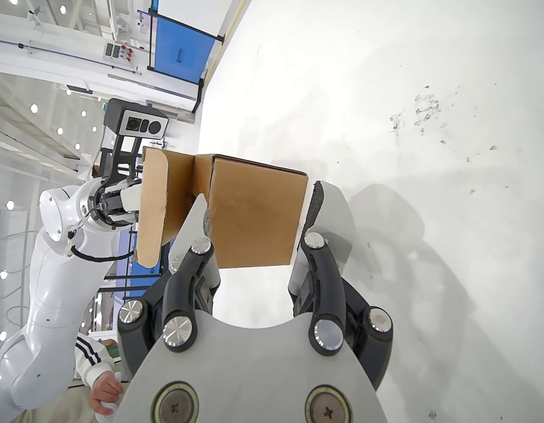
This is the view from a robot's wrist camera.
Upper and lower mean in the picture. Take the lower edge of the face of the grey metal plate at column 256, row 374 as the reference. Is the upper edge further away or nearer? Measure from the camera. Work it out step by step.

Normal (right, down, forward): [0.07, -0.85, -0.53]
Result: further away

